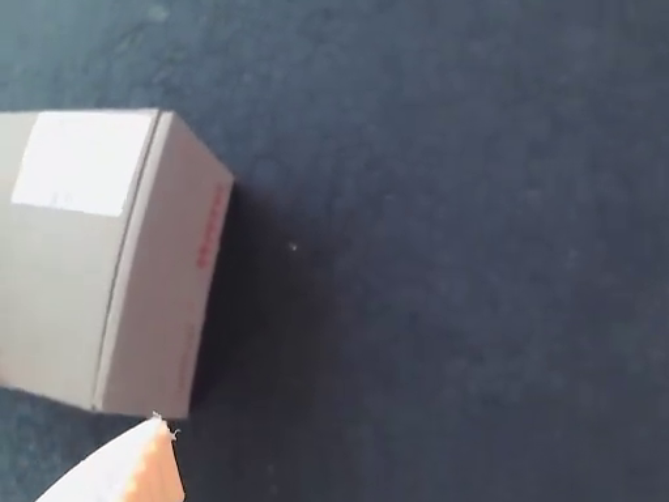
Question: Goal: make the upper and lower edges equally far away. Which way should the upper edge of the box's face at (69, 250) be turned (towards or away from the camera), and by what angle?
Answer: Turn it 16 degrees towards the camera

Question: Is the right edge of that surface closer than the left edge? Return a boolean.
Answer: True

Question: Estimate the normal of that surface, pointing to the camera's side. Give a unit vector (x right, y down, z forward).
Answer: [-0.17, -0.24, -0.96]

